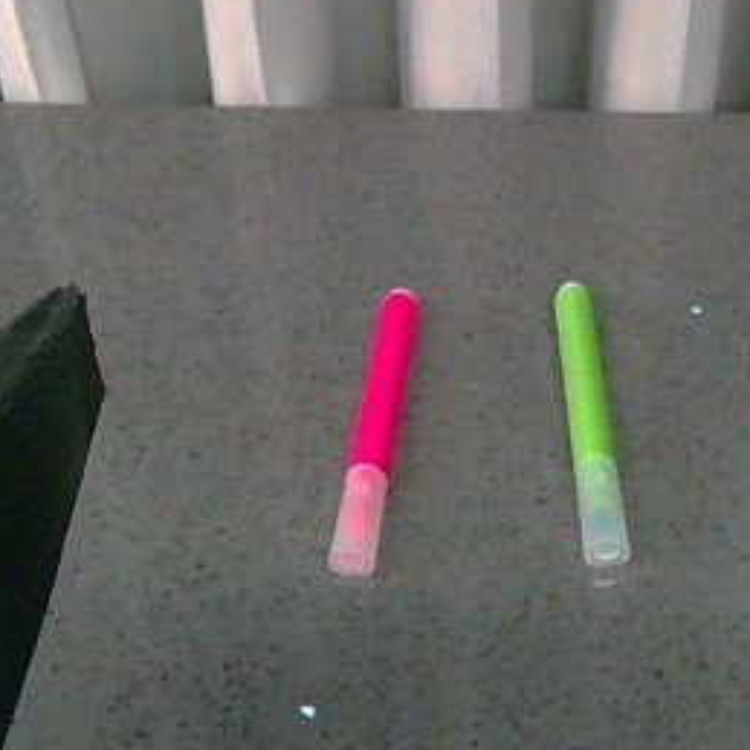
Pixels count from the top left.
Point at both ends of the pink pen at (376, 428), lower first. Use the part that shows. (349, 576) and (402, 290)
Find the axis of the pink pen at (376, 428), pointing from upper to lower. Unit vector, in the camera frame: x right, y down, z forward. x=-0.14, y=0.70, z=-0.70
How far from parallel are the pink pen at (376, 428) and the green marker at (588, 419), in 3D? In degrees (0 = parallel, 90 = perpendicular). 5 degrees
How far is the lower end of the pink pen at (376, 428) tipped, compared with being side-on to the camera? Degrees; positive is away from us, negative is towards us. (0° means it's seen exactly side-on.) -43
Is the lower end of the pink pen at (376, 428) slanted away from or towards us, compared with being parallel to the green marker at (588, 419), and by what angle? 1 degree away
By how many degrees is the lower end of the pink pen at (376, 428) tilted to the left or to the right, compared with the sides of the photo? 11 degrees left
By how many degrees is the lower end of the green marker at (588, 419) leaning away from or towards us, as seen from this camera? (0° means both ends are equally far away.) 44 degrees towards
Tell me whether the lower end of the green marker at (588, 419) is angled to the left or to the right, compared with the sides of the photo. right
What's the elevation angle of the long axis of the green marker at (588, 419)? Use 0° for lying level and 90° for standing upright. 1 degree
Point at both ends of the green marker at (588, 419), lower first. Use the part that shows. (609, 566) and (569, 282)
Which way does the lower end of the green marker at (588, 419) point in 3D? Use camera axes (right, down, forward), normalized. x=-0.05, y=0.70, z=-0.72
